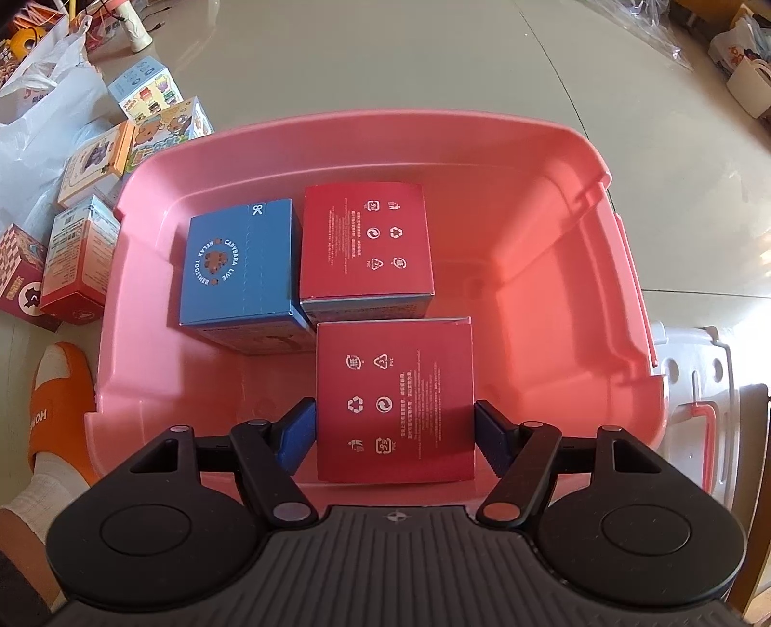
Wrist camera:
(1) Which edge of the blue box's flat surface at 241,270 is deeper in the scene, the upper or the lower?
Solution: upper
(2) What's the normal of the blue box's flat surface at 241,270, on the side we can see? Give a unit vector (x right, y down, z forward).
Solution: [-0.02, -0.25, -0.97]
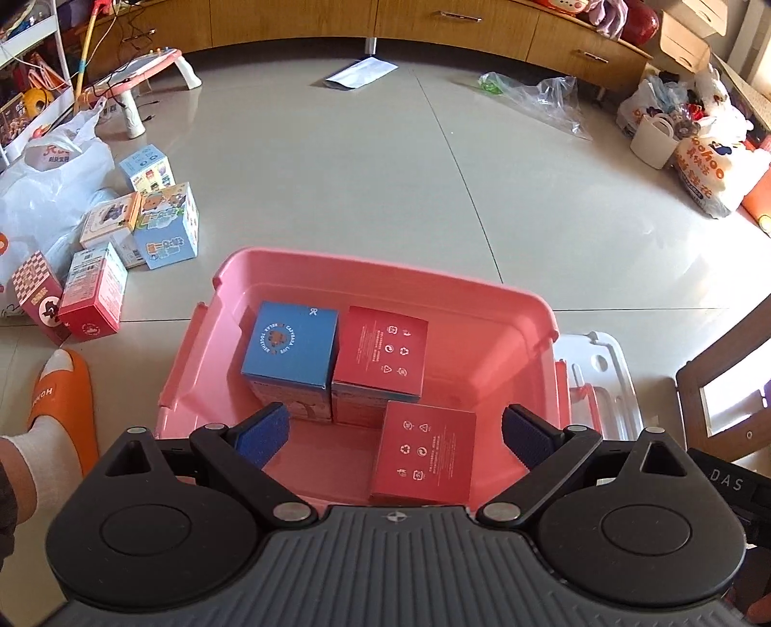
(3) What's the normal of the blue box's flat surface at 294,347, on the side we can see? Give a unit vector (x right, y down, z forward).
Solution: [0.08, -0.54, -0.84]
